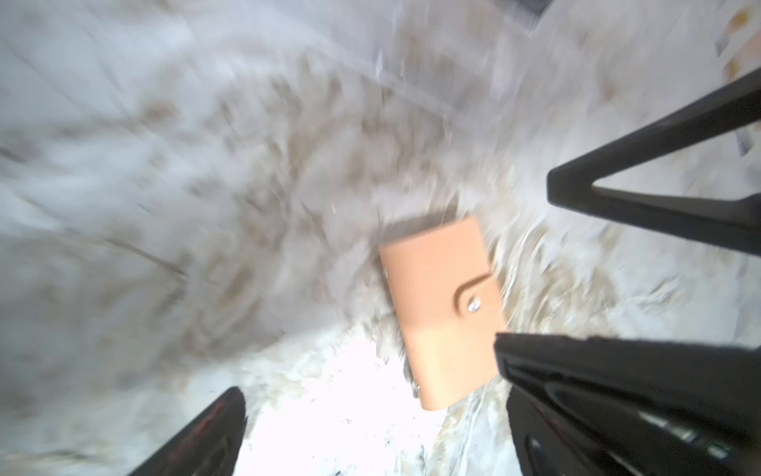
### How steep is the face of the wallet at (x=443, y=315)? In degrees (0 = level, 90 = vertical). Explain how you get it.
Normal (right, down, forward): x=0.30, y=-0.10, z=-0.95
Up: x=0.34, y=-0.11, z=-0.93
Result: 2 degrees

